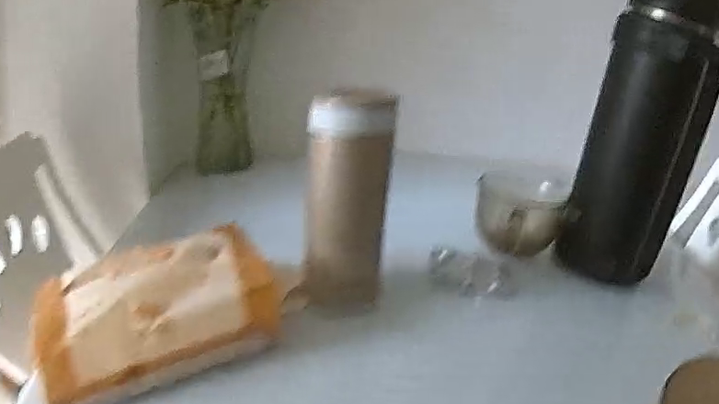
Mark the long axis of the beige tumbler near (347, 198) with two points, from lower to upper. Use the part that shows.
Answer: (340, 308) and (358, 89)
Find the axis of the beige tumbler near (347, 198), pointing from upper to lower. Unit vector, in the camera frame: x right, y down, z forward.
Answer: (-0.06, 0.93, 0.36)
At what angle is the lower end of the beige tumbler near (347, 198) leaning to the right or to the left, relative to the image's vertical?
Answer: 5 degrees to the left.
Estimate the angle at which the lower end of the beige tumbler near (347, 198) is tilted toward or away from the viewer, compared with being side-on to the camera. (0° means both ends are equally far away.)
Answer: 22 degrees away from the viewer.
